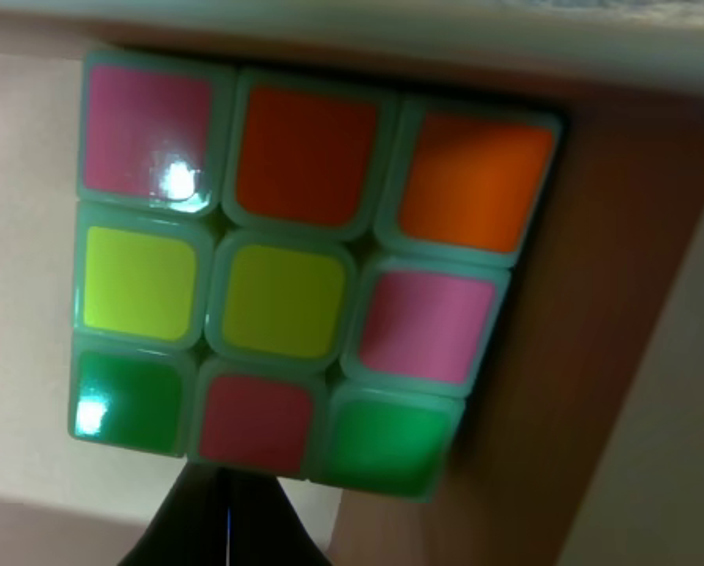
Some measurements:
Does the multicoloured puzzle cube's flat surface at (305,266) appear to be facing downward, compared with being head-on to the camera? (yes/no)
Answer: Yes
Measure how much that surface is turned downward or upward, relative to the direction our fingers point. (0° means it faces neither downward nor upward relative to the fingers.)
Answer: Up by 6°
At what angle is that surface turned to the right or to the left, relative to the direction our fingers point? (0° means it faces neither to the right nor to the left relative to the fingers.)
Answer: Left by 6°
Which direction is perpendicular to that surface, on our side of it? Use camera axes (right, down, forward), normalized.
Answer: x=0.12, y=0.31, z=-0.94
